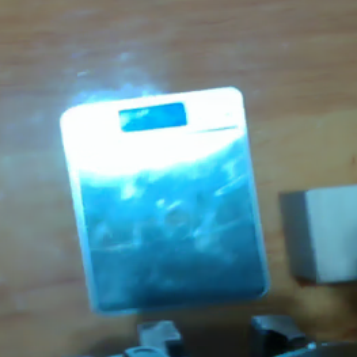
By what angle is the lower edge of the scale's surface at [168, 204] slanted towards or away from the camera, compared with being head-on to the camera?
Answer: 0°.
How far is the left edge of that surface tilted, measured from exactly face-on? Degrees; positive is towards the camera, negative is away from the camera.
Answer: 4
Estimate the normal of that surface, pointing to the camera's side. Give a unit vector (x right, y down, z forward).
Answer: (0.09, -0.05, -0.99)
